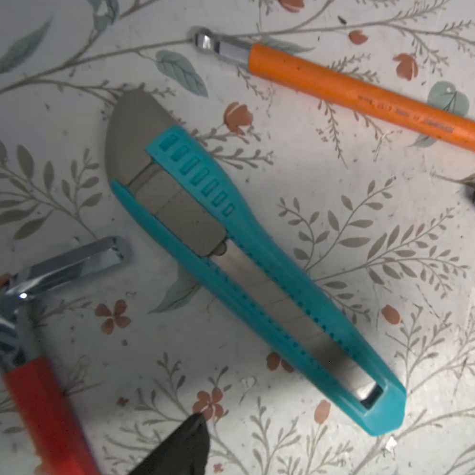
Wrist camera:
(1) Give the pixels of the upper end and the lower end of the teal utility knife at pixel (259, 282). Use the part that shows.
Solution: (97, 113) and (398, 427)
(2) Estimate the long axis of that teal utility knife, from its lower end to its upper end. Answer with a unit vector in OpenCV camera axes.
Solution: (-0.69, -0.72, 0.07)
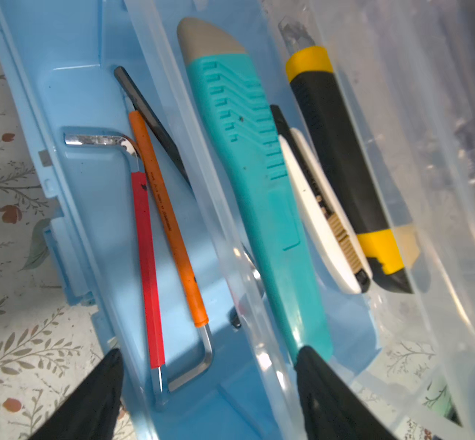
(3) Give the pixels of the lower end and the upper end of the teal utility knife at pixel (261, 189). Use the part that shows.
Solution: (316, 362) and (203, 7)
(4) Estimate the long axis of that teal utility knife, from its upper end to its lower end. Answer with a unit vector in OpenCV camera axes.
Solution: (0.32, 0.94, 0.05)
